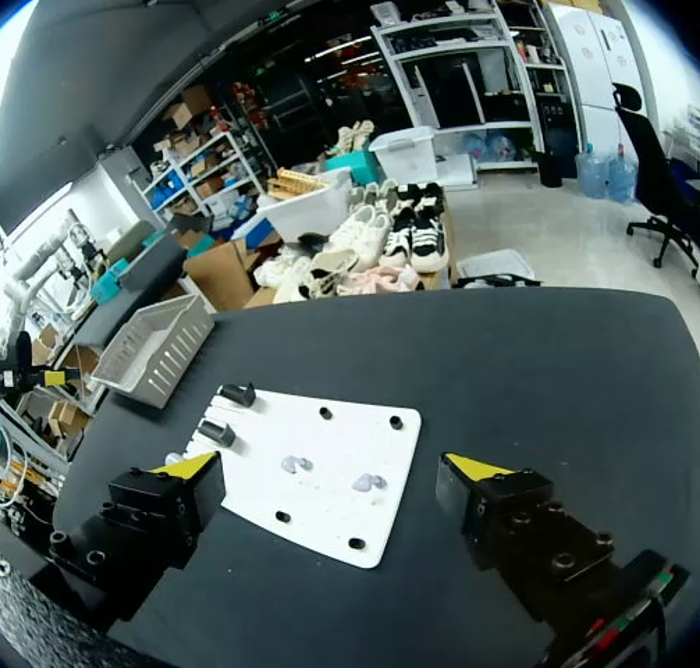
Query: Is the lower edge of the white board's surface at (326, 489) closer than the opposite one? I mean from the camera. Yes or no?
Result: Yes
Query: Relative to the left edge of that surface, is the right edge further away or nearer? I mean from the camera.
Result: Nearer
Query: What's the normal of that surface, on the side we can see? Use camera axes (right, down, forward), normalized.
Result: (-0.35, -0.66, -0.66)
